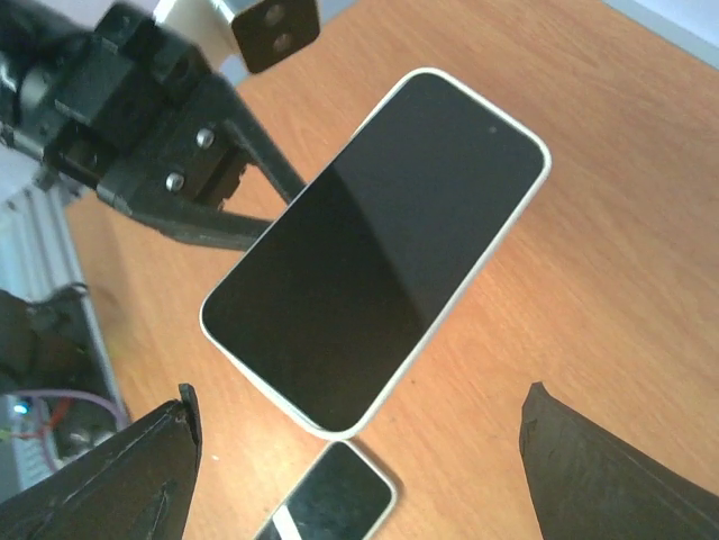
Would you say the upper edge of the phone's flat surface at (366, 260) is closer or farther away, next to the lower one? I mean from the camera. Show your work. Normal (right, down, forward): [0.07, -0.28, -0.96]
Result: Farther away.
